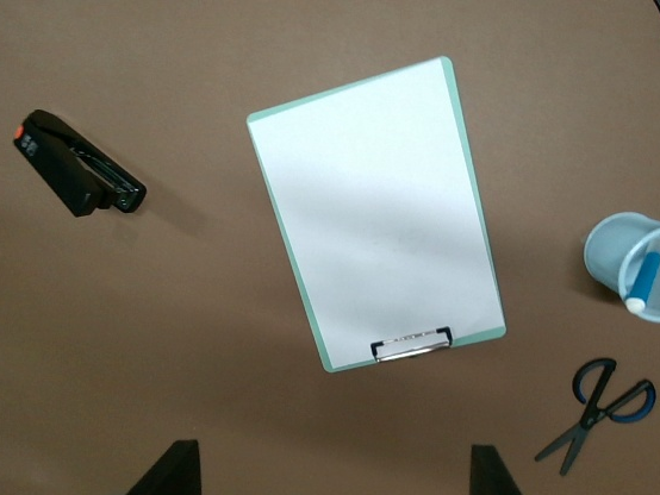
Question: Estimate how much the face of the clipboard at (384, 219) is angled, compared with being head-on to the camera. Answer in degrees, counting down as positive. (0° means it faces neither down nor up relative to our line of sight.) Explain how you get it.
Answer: Normal (right, down, forward): [-0.17, 0.18, -0.97]
Result: 7

